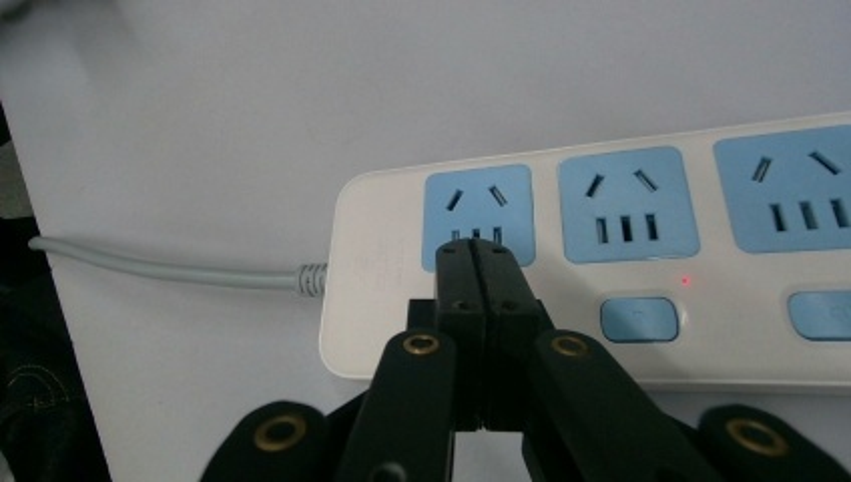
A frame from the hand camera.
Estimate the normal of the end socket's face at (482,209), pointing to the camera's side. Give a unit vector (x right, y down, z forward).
x=-0.30, y=-0.36, z=-0.88

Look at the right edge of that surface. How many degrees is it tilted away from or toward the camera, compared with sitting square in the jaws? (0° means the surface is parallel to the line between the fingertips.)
Toward by 18 degrees.

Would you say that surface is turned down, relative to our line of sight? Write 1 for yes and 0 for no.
0

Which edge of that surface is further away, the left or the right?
Left.

